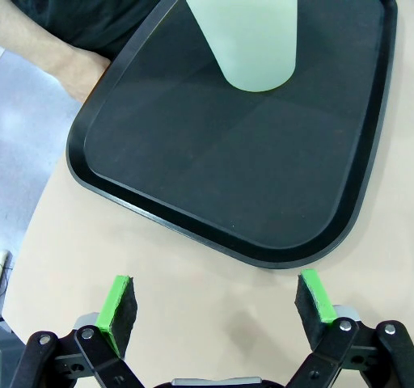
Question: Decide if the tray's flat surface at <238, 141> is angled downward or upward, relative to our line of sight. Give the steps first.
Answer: Normal (right, down, forward): (-0.27, -0.29, -0.92)
Result: Up.

